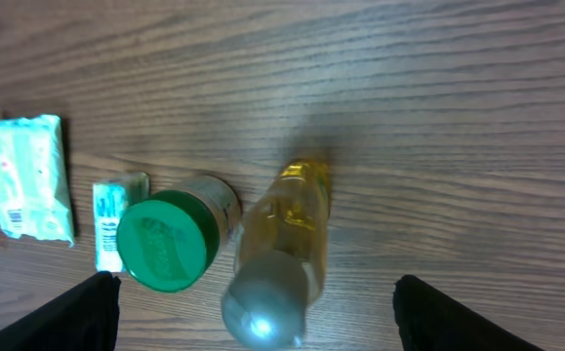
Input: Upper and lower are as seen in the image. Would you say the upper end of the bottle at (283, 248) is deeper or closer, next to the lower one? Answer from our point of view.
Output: deeper
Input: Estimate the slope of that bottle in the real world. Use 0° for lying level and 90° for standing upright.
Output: 76°
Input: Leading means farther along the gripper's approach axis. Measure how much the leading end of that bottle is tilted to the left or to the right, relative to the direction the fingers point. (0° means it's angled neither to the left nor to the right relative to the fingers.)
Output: right by 13°
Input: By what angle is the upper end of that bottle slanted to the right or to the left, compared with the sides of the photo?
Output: right by 15°
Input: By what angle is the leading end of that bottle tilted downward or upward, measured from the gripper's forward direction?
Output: up by 1°
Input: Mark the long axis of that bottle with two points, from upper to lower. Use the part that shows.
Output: (308, 158) and (256, 349)
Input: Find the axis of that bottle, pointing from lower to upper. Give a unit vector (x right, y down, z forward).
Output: x=0.17, y=-0.42, z=0.89
